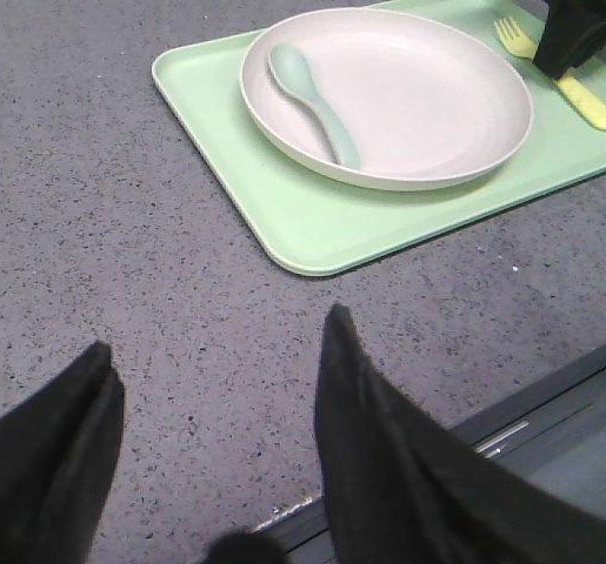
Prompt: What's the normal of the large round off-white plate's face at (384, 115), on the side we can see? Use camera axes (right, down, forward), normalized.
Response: [0.14, -0.59, -0.79]

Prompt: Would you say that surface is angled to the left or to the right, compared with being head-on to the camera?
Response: to the right

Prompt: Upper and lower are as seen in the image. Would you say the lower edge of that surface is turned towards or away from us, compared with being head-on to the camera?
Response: towards us

